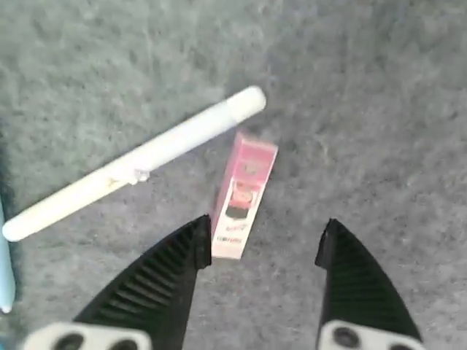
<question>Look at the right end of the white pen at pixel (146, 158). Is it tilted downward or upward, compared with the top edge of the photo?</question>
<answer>Up</answer>
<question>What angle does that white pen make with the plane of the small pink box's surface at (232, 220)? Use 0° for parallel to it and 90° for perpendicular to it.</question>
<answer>2°</answer>
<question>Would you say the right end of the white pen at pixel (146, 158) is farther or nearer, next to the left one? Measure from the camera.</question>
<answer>Nearer</answer>
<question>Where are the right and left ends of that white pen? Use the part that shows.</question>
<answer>(264, 95) and (3, 234)</answer>
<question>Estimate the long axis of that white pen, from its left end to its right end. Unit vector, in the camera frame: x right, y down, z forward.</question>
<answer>(0.88, -0.45, -0.14)</answer>
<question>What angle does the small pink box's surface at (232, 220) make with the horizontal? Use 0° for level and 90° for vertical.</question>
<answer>10°</answer>
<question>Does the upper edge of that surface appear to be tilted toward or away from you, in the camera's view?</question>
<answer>Toward</answer>
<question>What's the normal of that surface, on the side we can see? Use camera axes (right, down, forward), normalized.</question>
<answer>(0.07, 0.49, -0.87)</answer>
